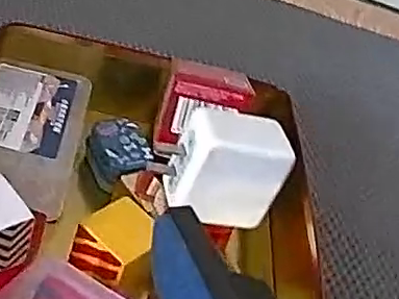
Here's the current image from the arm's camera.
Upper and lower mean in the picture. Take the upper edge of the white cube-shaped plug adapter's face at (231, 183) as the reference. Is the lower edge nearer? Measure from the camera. No
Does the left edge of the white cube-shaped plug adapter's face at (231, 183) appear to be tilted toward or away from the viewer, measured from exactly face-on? Toward
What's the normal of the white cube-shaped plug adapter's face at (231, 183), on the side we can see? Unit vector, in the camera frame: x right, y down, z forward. (0.19, 0.58, -0.79)
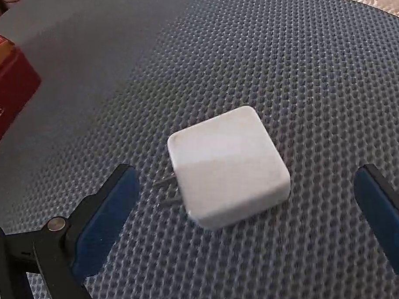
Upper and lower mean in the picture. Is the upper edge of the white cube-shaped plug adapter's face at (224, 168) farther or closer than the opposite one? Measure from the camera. Farther
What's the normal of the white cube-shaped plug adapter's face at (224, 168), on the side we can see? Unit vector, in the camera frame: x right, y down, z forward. (-0.28, -0.37, -0.89)
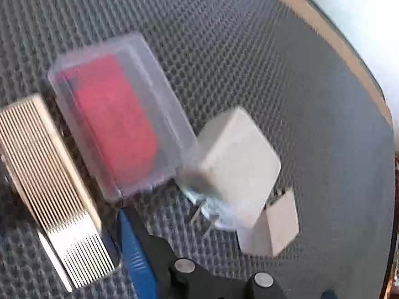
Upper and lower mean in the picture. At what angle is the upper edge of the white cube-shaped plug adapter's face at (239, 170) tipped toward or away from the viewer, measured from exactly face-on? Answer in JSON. {"direction": "away", "degrees": 5}
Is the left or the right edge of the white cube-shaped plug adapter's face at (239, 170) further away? Right
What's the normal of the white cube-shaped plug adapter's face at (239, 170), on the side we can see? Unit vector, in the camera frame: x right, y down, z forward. (0.57, -0.13, -0.81)
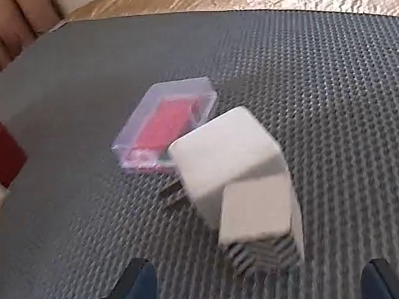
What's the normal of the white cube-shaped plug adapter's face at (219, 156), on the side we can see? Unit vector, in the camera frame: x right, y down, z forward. (-0.39, -0.64, -0.66)
